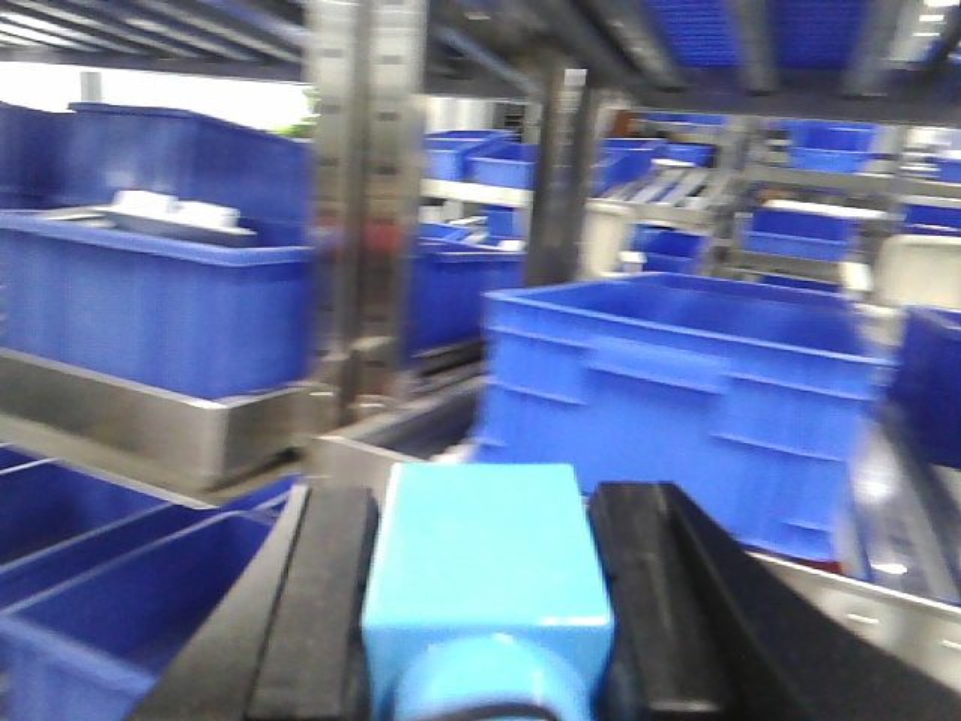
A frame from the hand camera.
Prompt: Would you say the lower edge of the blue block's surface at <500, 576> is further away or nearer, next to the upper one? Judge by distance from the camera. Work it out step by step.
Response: Normal (right, down, forward): [0.09, -0.90, -0.44]
Result: nearer

